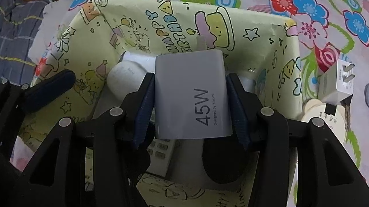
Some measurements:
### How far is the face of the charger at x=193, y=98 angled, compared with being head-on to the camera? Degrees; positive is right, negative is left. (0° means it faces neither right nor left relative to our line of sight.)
-9

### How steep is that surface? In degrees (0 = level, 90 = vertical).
10°

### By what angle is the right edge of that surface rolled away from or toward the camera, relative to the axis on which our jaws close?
10° toward

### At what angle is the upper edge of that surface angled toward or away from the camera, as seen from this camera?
8° away

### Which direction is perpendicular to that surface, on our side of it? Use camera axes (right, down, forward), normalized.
(-0.21, -0.11, -0.97)

